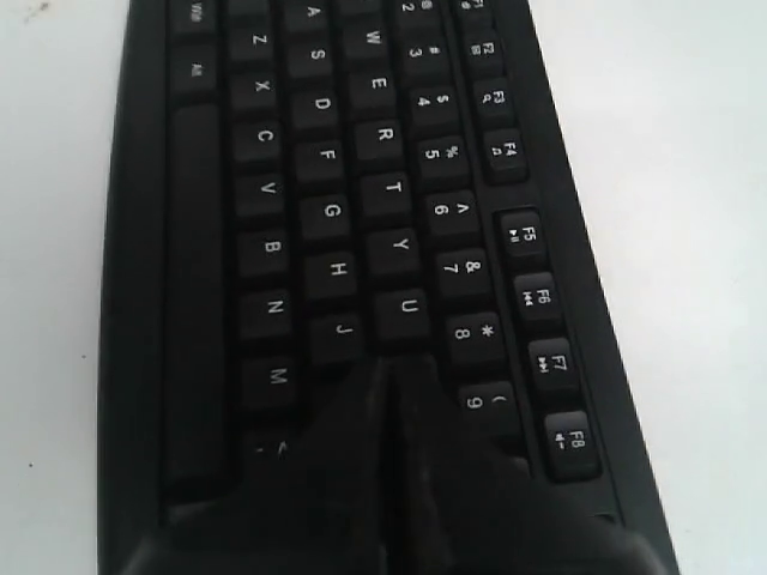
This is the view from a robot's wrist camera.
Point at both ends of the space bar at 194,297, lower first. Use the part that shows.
194,497 and 193,104
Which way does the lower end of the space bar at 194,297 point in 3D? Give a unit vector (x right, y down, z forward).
x=0.12, y=0.94, z=-0.32
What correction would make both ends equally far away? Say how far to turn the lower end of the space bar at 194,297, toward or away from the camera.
turn it 21° away from the camera
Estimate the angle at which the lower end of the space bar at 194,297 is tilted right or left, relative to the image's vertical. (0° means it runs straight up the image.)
0°
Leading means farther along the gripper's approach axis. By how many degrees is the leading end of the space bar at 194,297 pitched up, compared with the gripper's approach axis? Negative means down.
48
